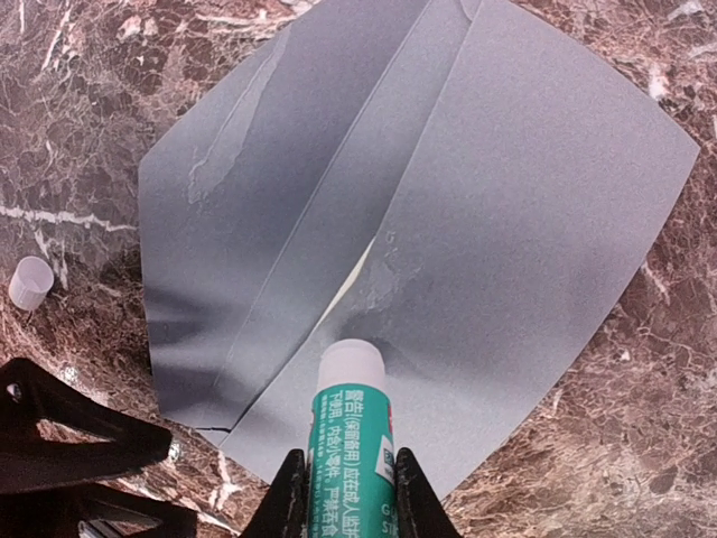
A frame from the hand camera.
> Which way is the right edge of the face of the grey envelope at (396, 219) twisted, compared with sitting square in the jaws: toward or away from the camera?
Toward
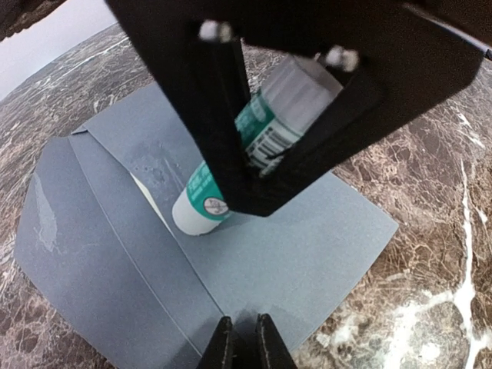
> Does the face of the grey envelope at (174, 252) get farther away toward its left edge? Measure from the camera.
Yes
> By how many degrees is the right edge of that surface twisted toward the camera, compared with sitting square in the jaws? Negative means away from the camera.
4
